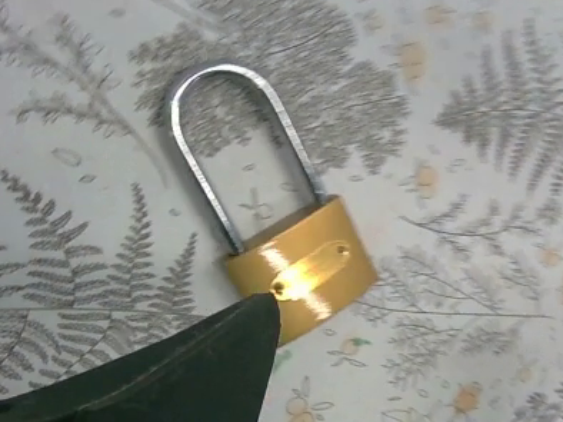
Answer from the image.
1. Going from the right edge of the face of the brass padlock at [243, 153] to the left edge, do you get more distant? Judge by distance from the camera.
no
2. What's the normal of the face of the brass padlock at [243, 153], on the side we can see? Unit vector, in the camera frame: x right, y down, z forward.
[0.37, 0.09, -0.92]
